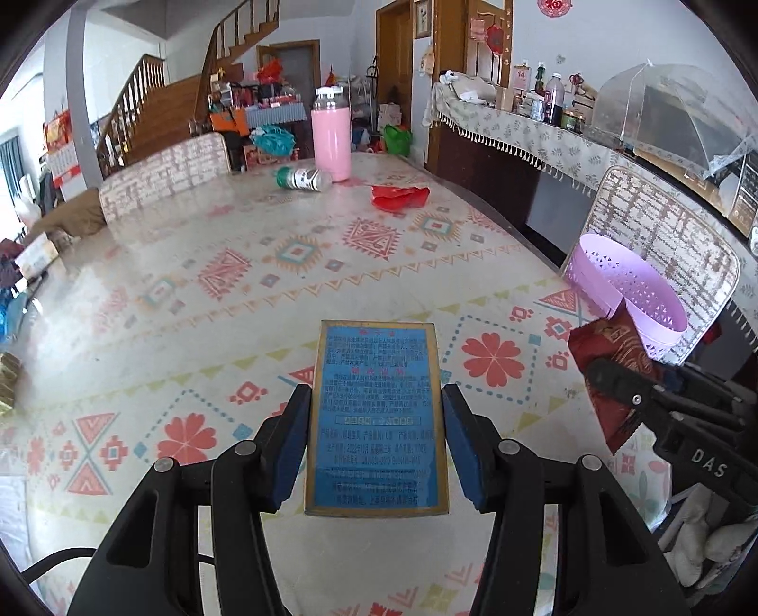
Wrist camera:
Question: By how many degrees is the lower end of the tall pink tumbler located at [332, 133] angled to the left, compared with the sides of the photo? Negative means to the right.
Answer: -3

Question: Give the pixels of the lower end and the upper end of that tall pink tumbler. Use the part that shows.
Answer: [335, 182] and [330, 86]

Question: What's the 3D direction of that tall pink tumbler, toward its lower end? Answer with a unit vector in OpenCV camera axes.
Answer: [0.00, 0.76, 0.65]

